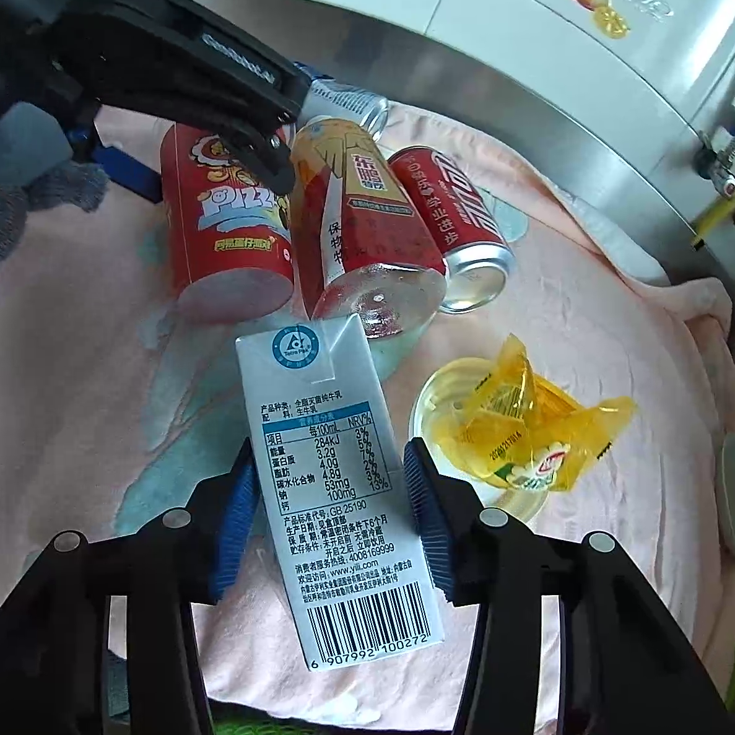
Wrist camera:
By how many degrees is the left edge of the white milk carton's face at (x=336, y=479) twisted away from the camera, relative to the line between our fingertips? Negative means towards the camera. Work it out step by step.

Normal (right, down, forward): x=0.14, y=-0.34, z=-0.93
Line between the fingertips: x=1.00, y=0.00, z=0.10
Result: -3

